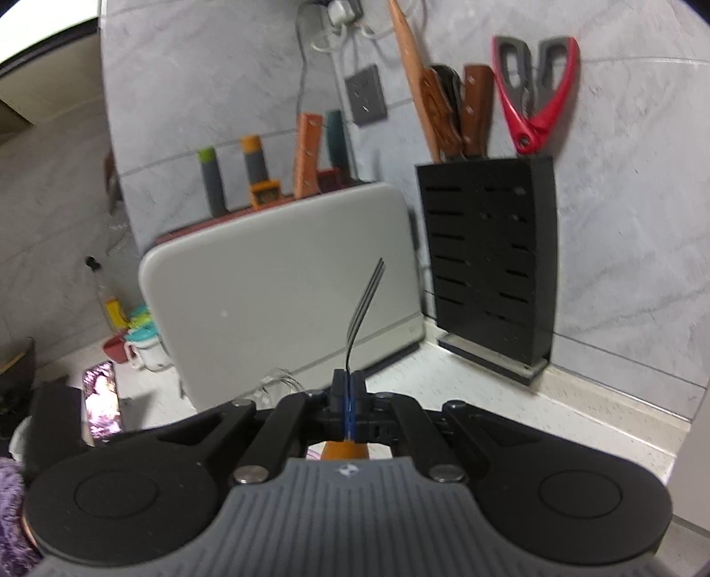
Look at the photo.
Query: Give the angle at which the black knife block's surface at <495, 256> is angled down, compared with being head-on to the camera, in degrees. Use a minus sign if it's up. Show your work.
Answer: Normal (right, down, forward): [-0.83, 0.33, -0.45]
Result: 19
